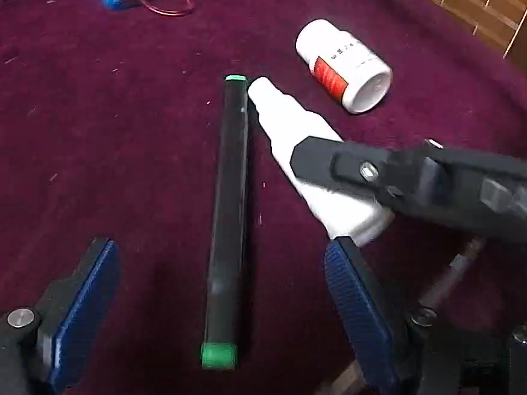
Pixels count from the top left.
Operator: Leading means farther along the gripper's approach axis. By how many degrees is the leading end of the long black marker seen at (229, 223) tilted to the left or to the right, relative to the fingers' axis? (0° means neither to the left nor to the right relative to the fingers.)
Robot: to the right by 5 degrees
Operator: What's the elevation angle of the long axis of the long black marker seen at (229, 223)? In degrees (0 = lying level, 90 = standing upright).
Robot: 2 degrees
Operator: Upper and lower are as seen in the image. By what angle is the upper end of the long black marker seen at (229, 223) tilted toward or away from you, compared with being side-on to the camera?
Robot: away from me by 35 degrees
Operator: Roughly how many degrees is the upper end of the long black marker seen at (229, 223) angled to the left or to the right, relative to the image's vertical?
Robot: to the right by 4 degrees
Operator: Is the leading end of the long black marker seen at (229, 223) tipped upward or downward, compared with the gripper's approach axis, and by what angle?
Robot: upward by 34 degrees
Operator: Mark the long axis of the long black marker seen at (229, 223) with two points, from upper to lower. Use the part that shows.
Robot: (237, 75) and (219, 369)
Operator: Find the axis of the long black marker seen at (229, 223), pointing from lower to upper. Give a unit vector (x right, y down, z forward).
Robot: (0.00, -0.84, 0.55)
